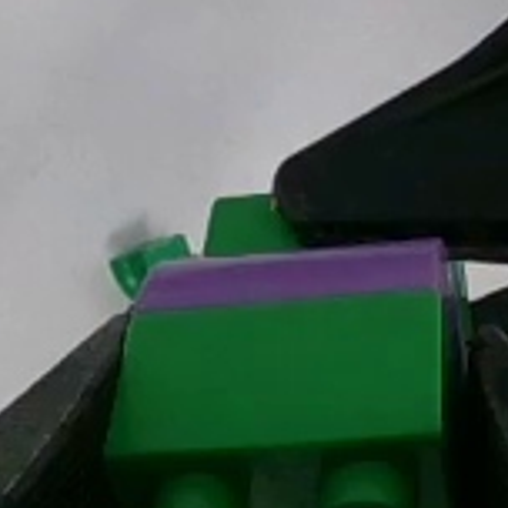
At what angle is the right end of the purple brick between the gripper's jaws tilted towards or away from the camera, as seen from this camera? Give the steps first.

Ends: right (449,262); left (137,289)
Axis, left to right (right, down, forward): [0.99, -0.08, -0.09]
Result: Towards the camera by 3°

